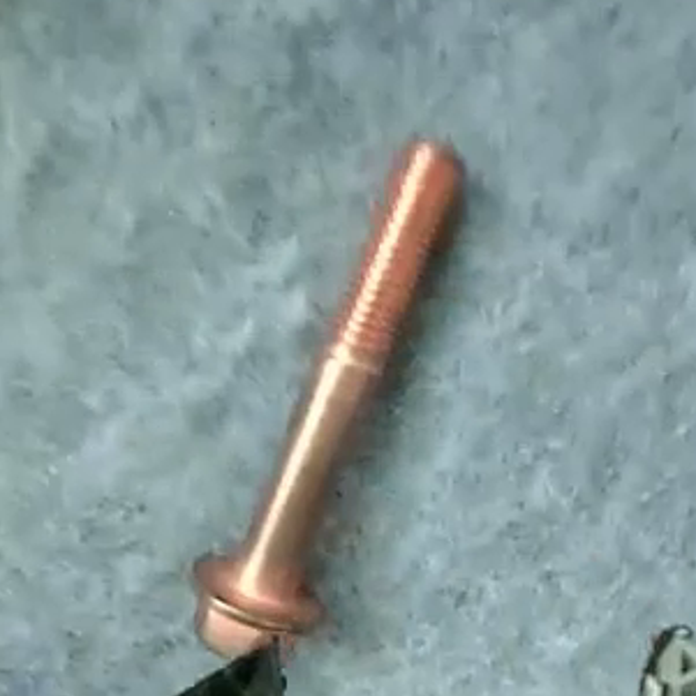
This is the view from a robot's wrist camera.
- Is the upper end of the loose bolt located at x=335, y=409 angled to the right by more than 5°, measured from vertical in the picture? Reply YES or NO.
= YES
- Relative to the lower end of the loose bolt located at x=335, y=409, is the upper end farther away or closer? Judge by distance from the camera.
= Closer.
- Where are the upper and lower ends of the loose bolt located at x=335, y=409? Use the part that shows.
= x=444, y=145 and x=232, y=658
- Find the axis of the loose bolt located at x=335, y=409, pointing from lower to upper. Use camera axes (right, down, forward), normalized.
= [0.38, -0.92, -0.13]
